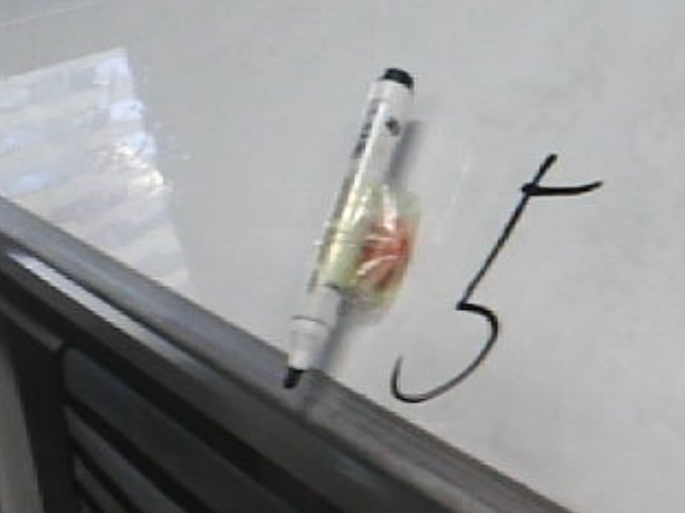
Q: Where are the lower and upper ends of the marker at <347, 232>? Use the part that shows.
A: <294, 388> and <402, 70>
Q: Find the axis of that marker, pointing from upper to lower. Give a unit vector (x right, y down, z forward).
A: (-0.31, 0.91, -0.26)
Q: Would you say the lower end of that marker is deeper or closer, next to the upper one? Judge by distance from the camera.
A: Closer
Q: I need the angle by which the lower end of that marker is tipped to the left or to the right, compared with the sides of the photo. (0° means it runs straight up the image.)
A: 19° left
